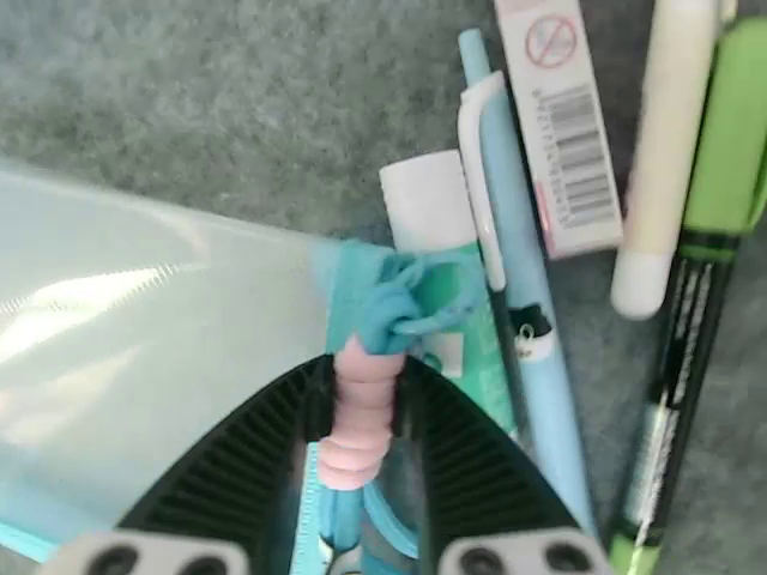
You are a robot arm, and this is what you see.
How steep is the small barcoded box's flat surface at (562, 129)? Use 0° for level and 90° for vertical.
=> 7°
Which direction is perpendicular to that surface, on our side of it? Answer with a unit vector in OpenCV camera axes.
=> x=-0.21, y=0.11, z=-0.97
